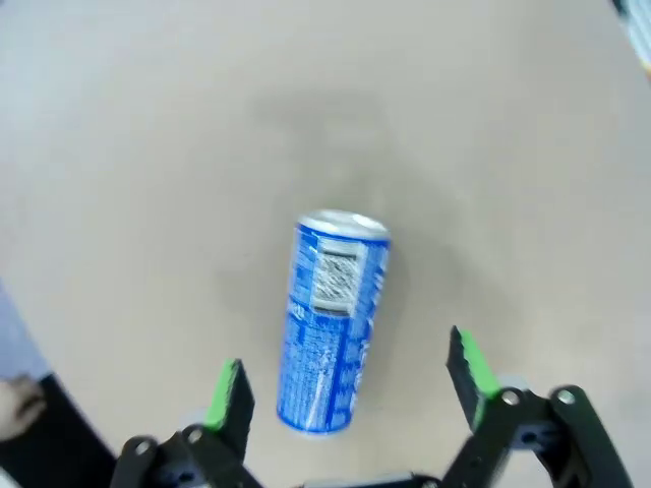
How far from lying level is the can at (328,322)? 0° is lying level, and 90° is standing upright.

1°

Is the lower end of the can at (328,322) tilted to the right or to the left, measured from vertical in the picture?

to the left

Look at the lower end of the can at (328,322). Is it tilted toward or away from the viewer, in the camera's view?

away from the viewer

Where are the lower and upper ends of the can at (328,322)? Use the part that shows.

(310,433) and (345,211)

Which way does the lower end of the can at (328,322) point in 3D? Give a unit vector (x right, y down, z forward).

x=-0.14, y=0.97, z=0.21

